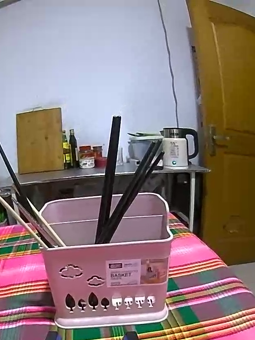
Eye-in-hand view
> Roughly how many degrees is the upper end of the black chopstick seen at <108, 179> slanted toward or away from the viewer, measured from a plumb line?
1 deg away from the viewer
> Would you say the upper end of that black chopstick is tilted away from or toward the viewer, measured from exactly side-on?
Toward the viewer
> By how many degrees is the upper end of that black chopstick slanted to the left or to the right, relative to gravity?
12 deg to the right
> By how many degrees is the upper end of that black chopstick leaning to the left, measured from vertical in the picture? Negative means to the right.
-8
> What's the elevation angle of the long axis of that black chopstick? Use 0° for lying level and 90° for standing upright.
78 deg
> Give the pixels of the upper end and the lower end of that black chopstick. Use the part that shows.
<117, 115> and <99, 243>
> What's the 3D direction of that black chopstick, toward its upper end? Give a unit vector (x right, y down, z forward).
x=0.16, y=-0.98, z=-0.12
